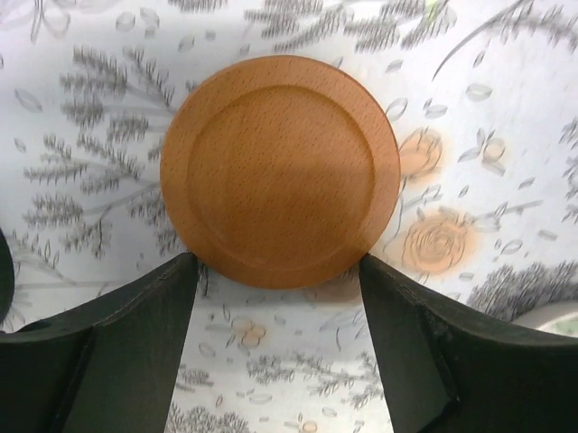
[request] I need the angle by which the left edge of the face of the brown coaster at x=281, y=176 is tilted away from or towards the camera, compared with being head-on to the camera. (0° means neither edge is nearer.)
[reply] 0 degrees
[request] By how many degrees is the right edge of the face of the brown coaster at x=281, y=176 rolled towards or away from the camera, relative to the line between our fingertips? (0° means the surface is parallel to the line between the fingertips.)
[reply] 0 degrees
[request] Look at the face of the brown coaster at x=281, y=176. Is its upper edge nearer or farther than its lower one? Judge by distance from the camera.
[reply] nearer
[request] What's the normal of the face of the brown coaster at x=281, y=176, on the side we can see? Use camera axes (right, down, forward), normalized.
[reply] (0.02, 0.33, -0.94)
